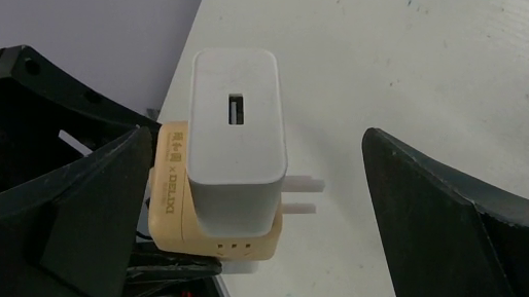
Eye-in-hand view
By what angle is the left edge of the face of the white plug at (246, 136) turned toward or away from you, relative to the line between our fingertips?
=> 2 degrees away
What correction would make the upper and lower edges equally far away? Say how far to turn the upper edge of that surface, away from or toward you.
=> turn it 24 degrees toward me
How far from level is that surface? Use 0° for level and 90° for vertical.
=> 53 degrees
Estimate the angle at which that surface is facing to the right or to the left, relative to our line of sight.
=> 4 degrees left
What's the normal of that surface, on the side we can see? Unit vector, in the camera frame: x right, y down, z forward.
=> (-0.03, -0.38, -0.92)
